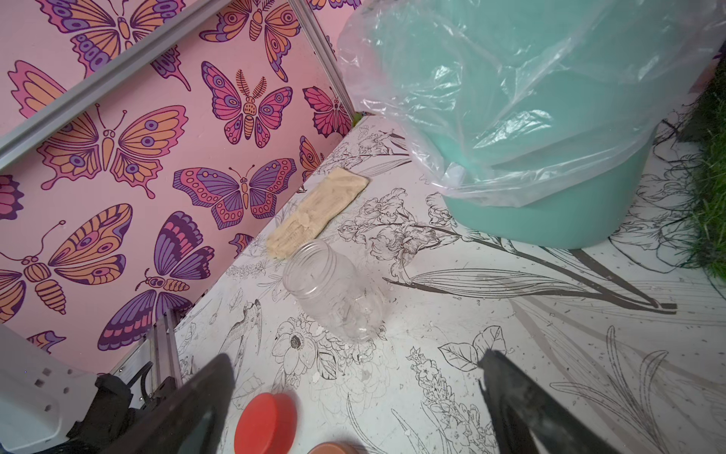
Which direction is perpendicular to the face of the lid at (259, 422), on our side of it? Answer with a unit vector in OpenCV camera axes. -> [-0.46, -0.60, -0.65]
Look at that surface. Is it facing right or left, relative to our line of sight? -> left
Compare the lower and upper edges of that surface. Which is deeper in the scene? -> upper
